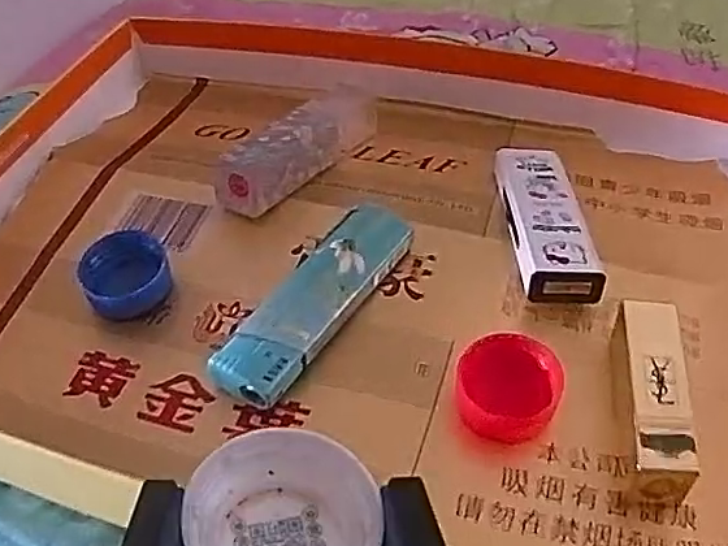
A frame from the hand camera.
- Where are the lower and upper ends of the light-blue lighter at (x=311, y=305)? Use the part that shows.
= (x=226, y=399) and (x=396, y=211)
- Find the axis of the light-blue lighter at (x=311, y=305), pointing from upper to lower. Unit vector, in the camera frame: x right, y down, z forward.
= [-0.54, 0.62, -0.56]
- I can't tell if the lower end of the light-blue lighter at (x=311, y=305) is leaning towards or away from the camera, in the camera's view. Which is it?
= Towards.
